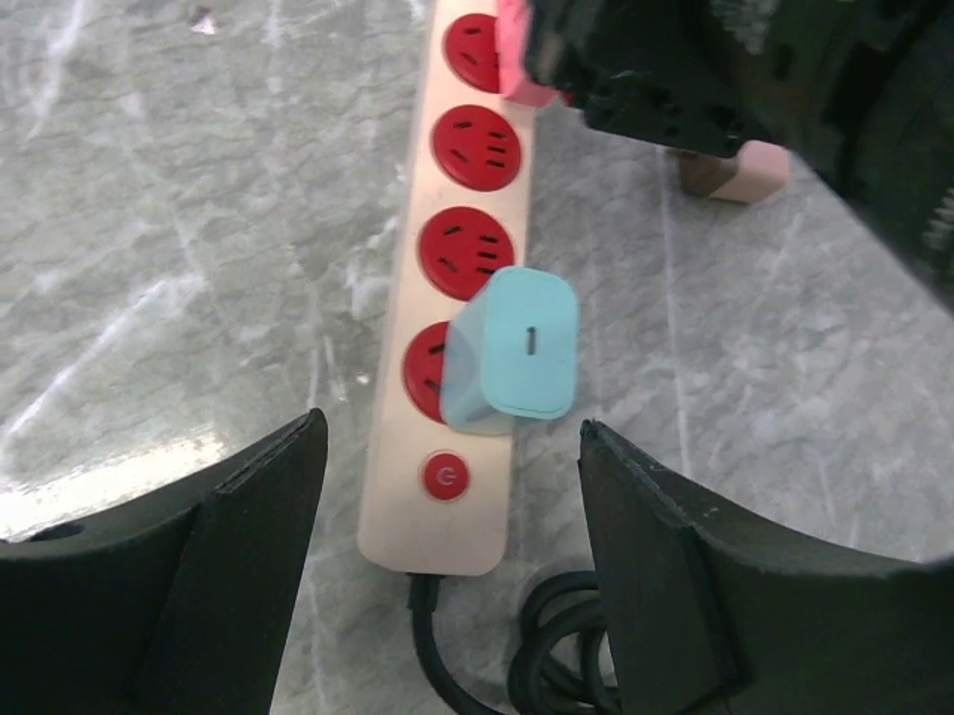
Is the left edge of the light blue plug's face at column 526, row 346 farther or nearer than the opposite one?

nearer

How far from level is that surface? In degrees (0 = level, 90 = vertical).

2 degrees

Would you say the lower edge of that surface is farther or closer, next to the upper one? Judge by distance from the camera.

closer

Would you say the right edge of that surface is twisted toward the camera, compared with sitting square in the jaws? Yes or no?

no

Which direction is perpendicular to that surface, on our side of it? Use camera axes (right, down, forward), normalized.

[0.25, -0.23, -0.94]

